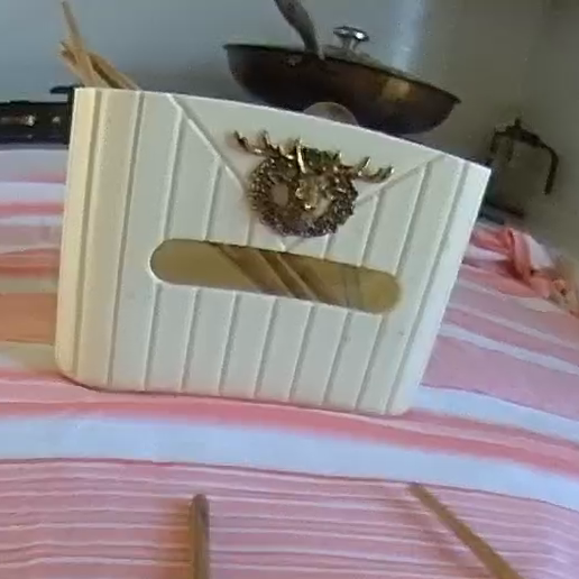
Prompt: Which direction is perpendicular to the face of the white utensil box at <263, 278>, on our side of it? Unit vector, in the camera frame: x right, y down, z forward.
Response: [0.21, 0.30, -0.93]

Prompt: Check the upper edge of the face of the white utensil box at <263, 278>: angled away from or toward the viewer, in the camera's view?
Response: toward

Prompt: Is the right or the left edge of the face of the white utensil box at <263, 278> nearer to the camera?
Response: left

